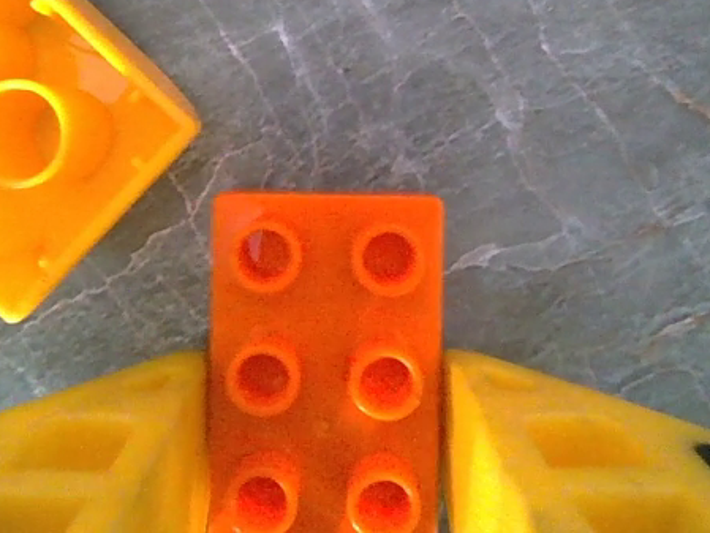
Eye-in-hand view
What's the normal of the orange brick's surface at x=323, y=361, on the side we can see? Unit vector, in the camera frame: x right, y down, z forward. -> x=0.03, y=0.19, z=-0.98
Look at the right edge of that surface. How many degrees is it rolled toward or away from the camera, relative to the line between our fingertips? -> toward by 1°
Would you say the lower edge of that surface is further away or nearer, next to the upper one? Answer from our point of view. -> further away
